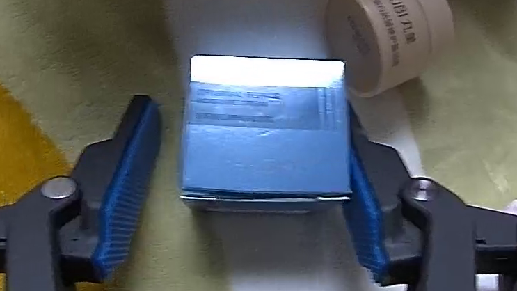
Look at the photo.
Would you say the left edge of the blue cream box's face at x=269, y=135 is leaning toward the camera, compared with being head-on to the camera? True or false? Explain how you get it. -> Normal (right, down, forward): (0.12, -0.18, -0.98)
Result: True.
